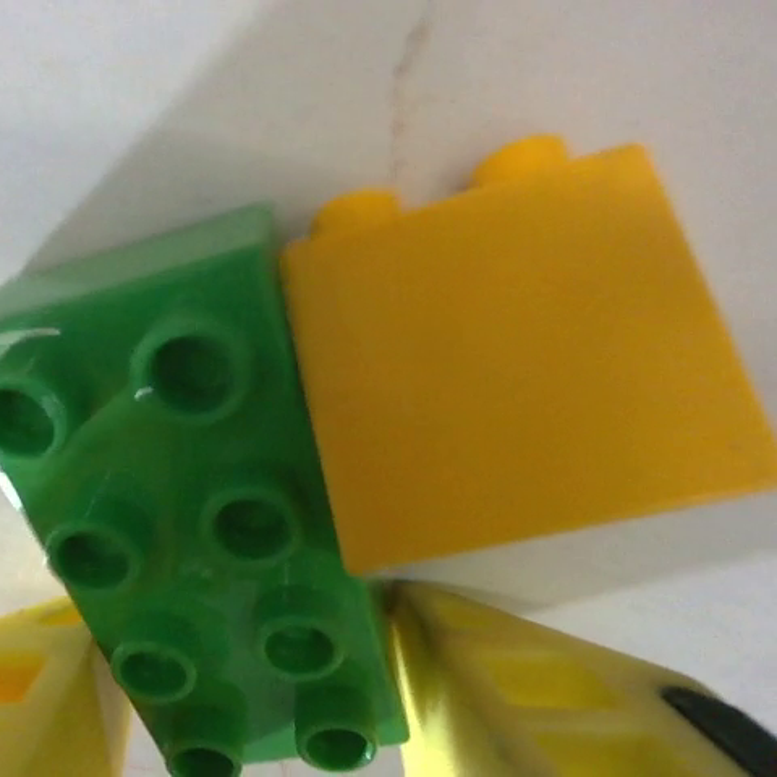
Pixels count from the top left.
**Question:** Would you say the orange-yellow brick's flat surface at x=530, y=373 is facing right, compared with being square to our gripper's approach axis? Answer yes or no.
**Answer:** No.

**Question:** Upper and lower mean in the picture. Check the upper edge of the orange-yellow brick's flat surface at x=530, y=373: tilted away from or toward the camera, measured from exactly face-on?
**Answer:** Away.

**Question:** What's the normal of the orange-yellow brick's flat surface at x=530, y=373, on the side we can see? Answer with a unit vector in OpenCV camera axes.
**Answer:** [-0.09, -0.21, -0.97]

